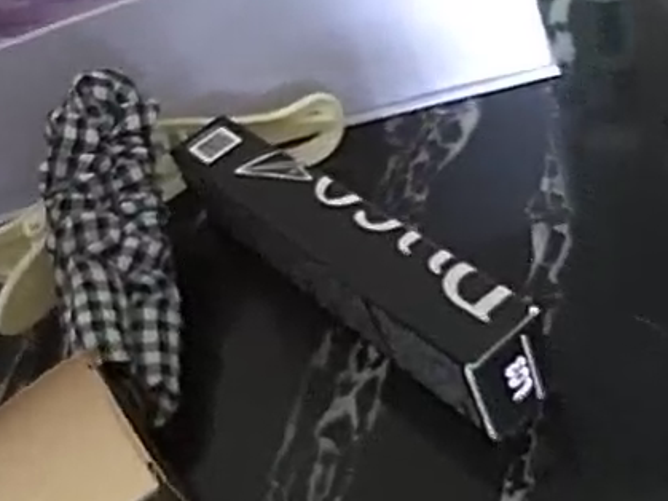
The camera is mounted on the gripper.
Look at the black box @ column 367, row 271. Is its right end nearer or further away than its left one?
Nearer.

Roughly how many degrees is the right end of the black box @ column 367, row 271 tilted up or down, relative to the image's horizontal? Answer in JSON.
{"direction": "down", "degrees": 36}

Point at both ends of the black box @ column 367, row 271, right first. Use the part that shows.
column 549, row 402 and column 186, row 139

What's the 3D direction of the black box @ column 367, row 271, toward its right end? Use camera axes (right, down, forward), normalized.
(0.58, 0.42, -0.69)

